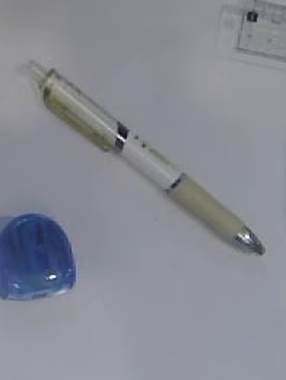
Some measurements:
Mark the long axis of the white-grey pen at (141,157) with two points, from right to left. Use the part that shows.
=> (264,253) and (25,68)
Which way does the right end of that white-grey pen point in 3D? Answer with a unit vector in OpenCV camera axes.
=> [0.76, 0.65, 0.08]
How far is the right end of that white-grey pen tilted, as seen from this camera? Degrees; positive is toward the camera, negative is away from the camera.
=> -3
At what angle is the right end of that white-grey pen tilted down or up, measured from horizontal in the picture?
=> 38 degrees down
